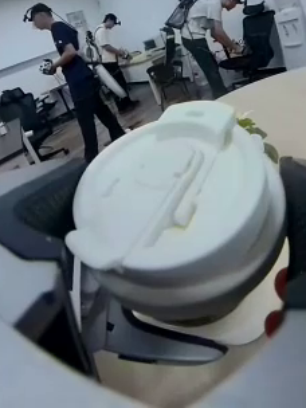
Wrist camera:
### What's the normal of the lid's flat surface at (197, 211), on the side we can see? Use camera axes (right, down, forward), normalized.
[-0.24, -0.45, -0.86]

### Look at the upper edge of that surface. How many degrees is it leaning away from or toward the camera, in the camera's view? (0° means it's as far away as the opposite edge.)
away by 25 degrees

